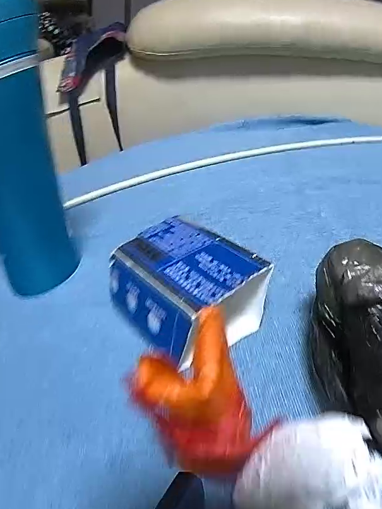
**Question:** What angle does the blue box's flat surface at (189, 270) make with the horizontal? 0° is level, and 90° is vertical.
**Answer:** 3 deg

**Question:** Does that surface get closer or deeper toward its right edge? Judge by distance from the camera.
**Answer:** closer

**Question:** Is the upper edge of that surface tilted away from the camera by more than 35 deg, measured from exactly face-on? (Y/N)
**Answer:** Y

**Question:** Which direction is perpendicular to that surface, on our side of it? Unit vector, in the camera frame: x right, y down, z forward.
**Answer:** [-0.12, -0.81, -0.57]

